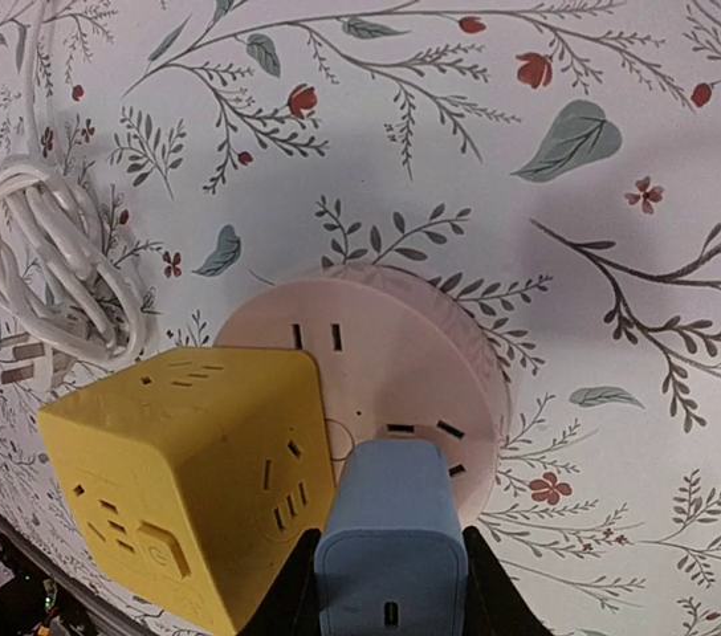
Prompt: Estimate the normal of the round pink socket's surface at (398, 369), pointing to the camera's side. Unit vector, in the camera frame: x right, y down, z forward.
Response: x=-0.37, y=0.22, z=-0.90

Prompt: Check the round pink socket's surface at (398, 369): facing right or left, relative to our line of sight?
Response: left

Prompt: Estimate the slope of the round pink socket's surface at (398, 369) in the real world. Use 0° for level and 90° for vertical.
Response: 1 deg

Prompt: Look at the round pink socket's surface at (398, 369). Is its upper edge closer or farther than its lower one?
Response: closer

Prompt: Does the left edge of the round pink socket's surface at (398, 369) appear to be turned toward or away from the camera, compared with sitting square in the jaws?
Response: away

